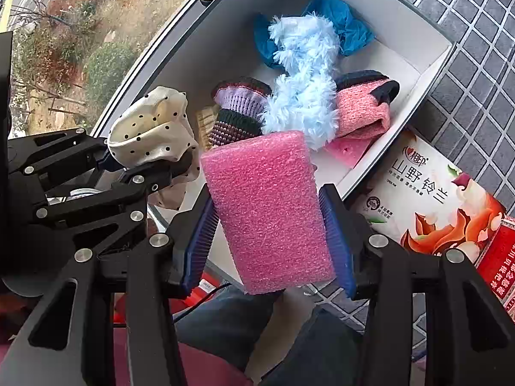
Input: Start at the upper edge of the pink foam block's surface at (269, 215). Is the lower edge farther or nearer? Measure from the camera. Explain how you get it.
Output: Normal (right, down, forward): (-0.09, 0.22, -0.97)
Result: Farther.
